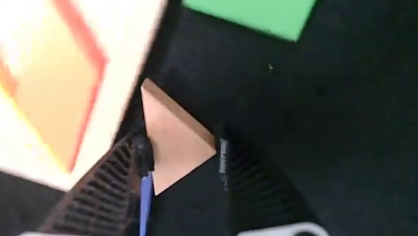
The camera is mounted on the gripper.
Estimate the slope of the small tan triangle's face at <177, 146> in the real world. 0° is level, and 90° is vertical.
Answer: 2 degrees
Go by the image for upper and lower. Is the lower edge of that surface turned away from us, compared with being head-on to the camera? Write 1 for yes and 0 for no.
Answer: 1
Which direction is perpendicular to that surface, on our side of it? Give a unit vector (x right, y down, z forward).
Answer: x=-0.04, y=0.55, z=-0.84
